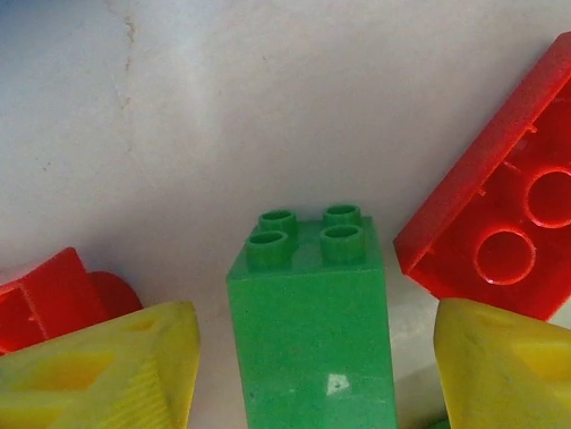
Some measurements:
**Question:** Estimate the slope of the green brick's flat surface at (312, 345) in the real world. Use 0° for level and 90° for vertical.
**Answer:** 4°

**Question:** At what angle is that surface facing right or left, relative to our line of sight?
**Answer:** left by 5°

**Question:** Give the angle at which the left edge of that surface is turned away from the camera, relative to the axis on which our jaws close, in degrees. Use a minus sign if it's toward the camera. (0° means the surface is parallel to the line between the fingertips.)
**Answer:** 4

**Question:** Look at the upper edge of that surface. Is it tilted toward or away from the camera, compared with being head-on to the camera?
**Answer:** toward

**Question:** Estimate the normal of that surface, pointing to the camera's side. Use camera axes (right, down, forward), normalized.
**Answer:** (-0.13, 0.24, -0.96)

